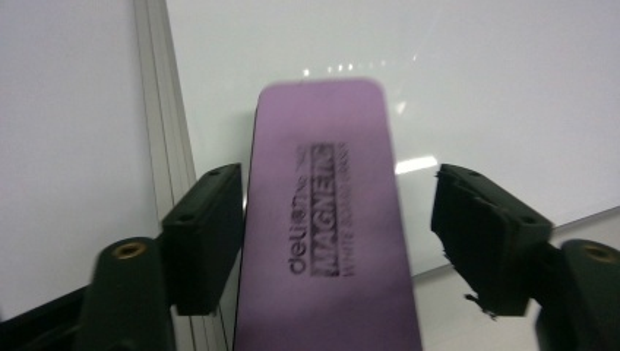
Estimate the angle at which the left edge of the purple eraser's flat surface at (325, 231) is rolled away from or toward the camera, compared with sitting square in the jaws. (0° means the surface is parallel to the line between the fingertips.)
Away from the camera by 1 degree.
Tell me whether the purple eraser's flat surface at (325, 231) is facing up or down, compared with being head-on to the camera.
Up.
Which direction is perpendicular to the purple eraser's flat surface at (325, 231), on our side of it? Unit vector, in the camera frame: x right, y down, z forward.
x=-0.01, y=-0.48, z=-0.88
